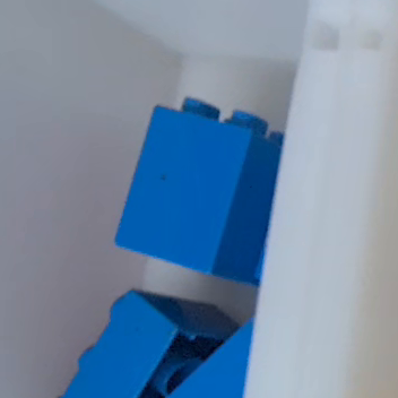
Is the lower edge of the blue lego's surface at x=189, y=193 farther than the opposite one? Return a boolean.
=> false
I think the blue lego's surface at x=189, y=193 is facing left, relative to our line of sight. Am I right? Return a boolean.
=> true
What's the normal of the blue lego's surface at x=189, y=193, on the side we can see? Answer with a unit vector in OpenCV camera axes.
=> [-0.61, -0.23, -0.76]
